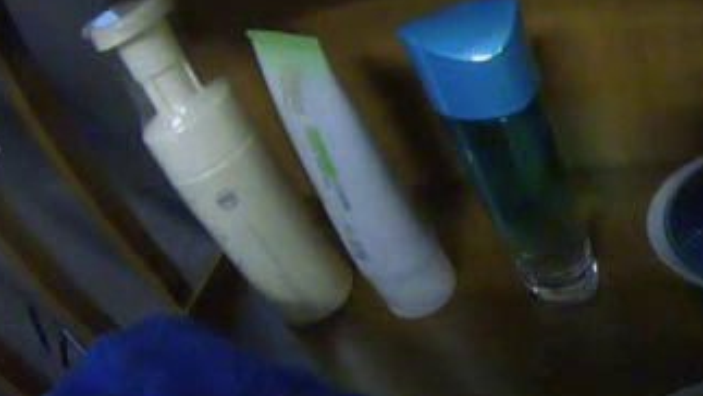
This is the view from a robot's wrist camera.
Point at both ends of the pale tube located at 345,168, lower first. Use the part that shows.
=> 433,311 and 271,21
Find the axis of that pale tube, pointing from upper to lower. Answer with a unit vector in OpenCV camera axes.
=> x=0.46, y=0.82, z=0.35
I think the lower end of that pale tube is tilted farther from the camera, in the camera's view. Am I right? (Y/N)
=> Y
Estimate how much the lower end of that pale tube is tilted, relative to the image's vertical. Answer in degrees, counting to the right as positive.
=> 29
